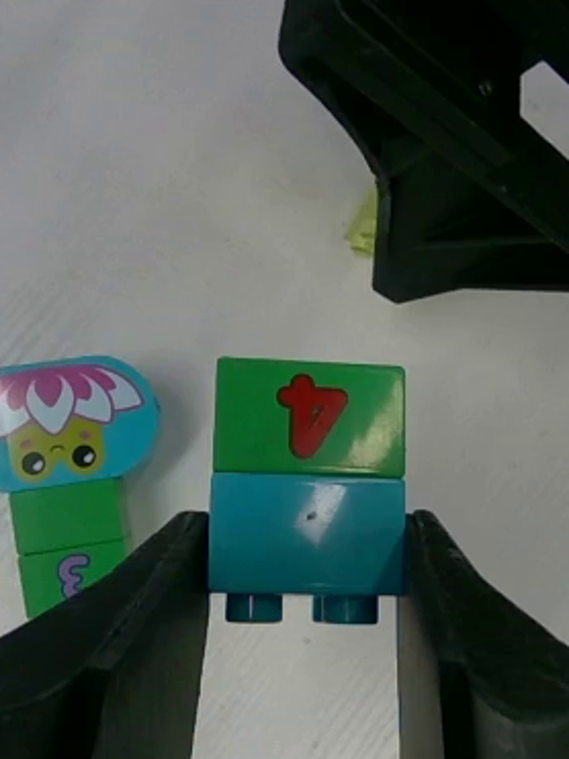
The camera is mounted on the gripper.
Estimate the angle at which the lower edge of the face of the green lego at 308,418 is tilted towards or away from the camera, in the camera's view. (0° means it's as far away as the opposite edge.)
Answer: towards by 15 deg
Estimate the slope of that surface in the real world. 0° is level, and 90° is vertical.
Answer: 10 deg
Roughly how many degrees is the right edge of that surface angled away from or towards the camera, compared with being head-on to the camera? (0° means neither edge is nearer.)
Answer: away by 6 deg
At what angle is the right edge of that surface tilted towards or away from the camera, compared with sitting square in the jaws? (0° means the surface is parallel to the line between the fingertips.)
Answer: away by 7 deg
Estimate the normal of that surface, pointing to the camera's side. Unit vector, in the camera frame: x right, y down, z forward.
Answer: x=0.07, y=-0.30, z=-0.95
